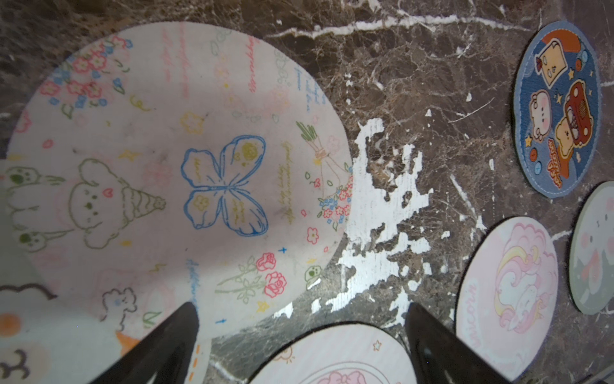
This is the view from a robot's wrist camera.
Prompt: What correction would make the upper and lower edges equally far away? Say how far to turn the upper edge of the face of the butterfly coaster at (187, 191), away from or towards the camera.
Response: turn it 3° away from the camera

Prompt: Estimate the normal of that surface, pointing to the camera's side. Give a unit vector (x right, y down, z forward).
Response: x=0.37, y=0.06, z=-0.93

